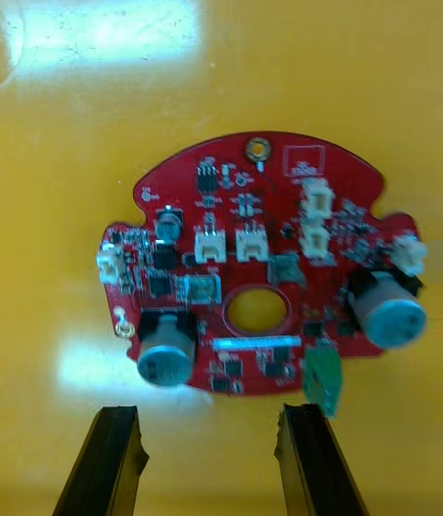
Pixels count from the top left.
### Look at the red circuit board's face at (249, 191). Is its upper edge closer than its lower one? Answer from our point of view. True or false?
true

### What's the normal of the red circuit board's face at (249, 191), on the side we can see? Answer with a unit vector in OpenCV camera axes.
(0.02, 0.49, -0.87)

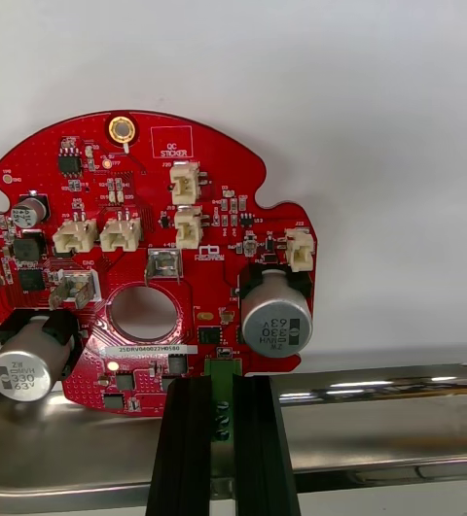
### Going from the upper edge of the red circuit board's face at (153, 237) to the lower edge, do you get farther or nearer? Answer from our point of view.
farther

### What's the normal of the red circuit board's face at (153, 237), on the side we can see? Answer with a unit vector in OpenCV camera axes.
(0.05, 0.44, -0.90)

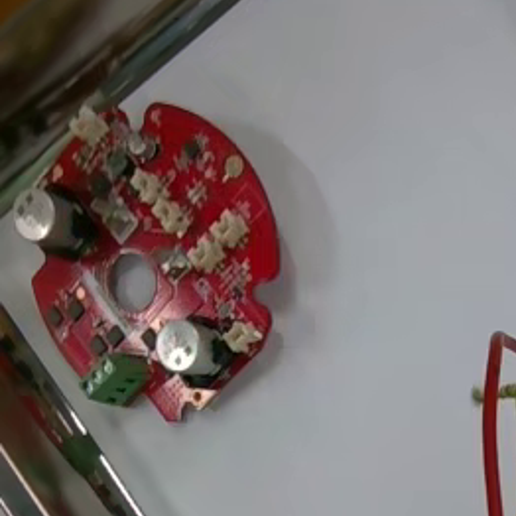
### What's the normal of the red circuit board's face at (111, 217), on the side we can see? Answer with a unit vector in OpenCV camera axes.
(-0.46, -0.19, -0.87)

